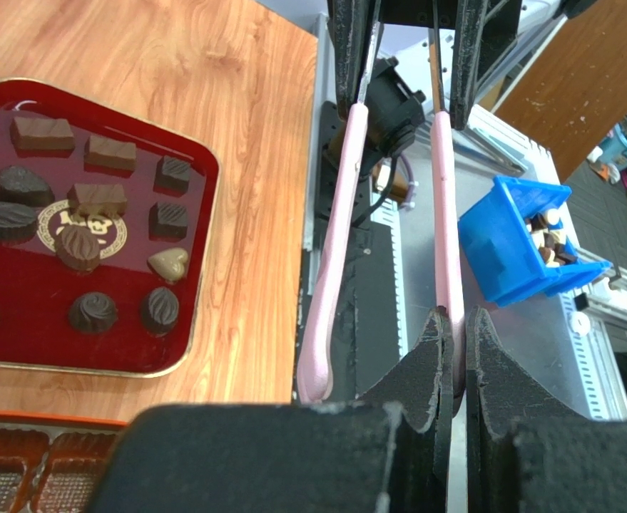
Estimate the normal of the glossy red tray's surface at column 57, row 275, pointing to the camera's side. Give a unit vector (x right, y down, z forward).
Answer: x=0.44, y=-0.48, z=-0.76
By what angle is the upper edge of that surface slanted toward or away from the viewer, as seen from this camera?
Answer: 27° away
